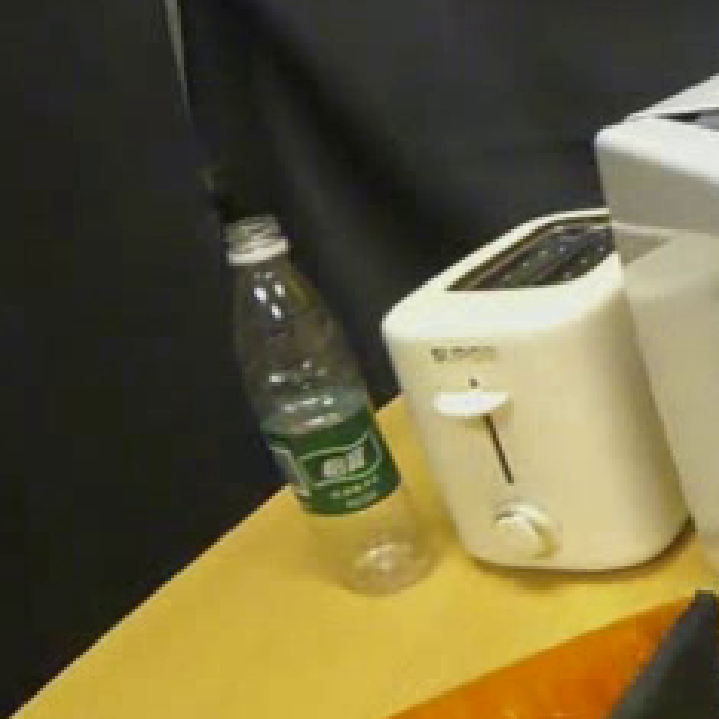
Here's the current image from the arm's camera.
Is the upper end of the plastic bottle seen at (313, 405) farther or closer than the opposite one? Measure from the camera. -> closer
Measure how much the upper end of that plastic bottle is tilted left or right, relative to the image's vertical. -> 23 degrees left
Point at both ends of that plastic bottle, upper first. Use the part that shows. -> (247, 216) and (401, 586)
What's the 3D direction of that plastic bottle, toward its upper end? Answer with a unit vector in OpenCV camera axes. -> (-0.31, -0.93, -0.22)
